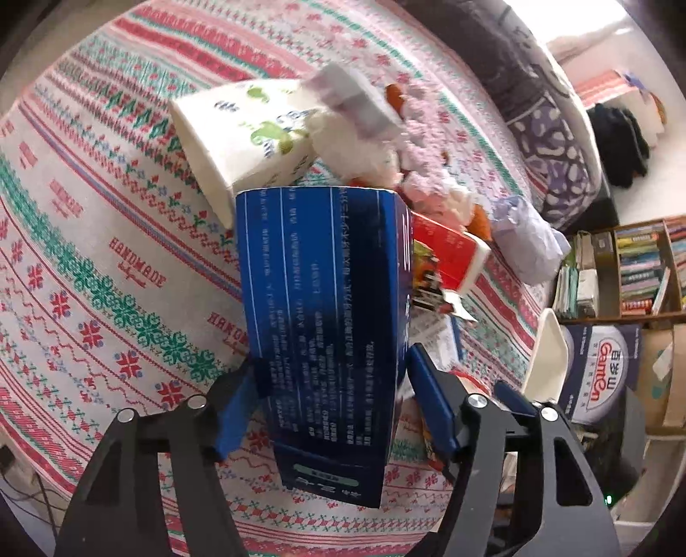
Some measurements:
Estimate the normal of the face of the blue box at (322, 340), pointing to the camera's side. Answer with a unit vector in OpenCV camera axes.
[-0.22, 0.17, -0.96]
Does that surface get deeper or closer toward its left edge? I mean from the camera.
Deeper
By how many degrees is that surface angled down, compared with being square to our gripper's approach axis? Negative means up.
-4
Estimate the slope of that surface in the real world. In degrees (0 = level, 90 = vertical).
42°
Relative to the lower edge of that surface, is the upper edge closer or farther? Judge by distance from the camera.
Closer
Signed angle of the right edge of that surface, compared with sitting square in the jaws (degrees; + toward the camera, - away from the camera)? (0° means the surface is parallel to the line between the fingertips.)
14
